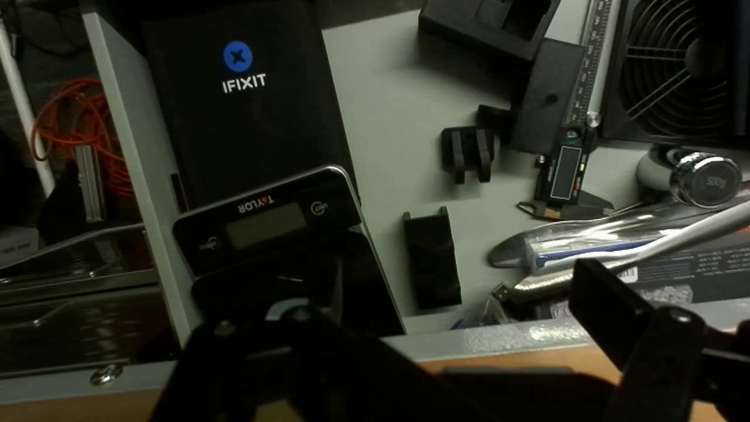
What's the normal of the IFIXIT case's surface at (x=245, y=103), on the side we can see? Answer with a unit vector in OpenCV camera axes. (-0.07, 0.27, -0.96)
